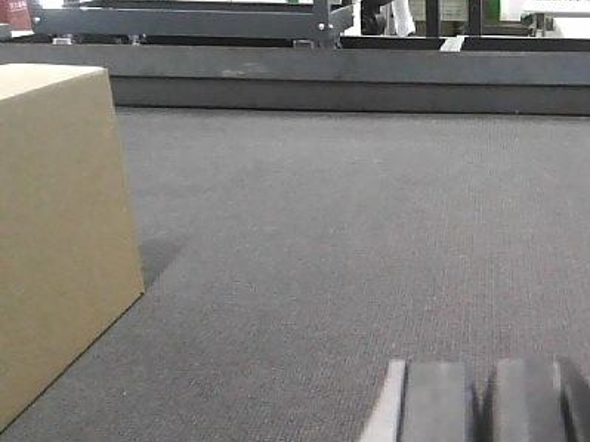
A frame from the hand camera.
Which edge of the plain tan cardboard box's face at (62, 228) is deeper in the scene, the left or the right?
The right edge
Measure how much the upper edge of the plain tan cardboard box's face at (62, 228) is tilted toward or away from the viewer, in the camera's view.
2° away from the viewer
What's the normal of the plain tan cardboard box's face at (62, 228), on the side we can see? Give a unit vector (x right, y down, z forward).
x=0.96, y=-0.03, z=-0.29
